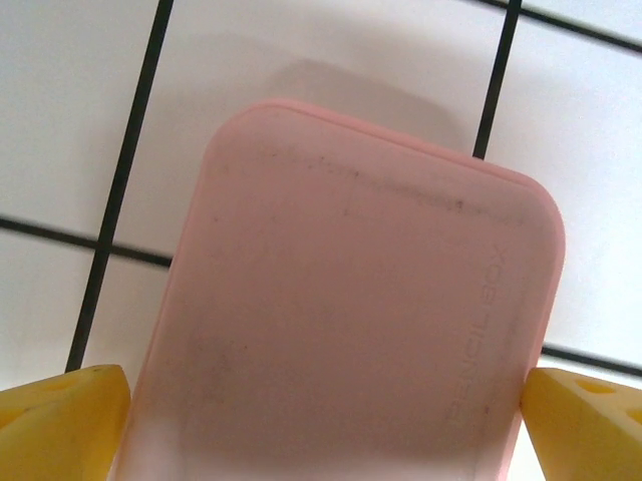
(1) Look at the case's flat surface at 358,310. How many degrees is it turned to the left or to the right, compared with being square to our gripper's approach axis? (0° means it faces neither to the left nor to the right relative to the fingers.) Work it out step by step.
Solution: Normal (right, down, forward): (0.08, 0.04, -1.00)
Fingers: (0.00, -0.44, 0.90)
Result: 5 deg to the right
